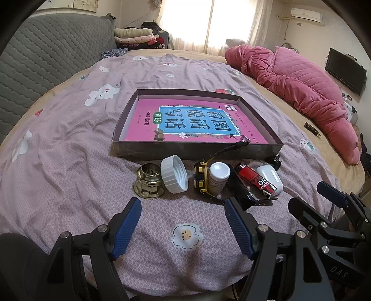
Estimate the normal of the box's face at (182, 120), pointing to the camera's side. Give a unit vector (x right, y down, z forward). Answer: (0.11, -0.72, -0.69)
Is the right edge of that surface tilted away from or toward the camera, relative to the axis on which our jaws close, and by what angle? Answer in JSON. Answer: {"direction": "away", "degrees": 5}
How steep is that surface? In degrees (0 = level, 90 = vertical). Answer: 2 deg
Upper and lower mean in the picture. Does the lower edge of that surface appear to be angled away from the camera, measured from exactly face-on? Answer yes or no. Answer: no
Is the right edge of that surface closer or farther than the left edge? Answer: farther
